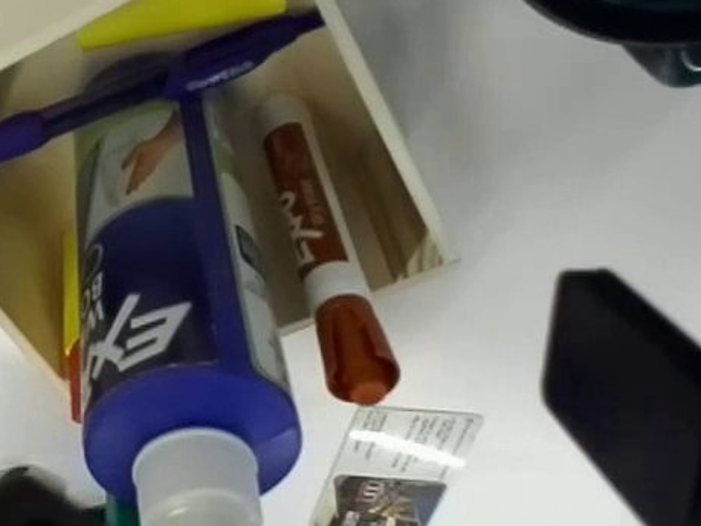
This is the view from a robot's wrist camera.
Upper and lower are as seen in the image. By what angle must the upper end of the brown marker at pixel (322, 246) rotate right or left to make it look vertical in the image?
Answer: Turn it right by 17°.
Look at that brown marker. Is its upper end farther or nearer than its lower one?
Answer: Farther.
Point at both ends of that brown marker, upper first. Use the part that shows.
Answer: (274, 94) and (372, 404)
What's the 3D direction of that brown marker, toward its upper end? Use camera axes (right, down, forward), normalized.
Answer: [-0.22, -0.70, 0.68]
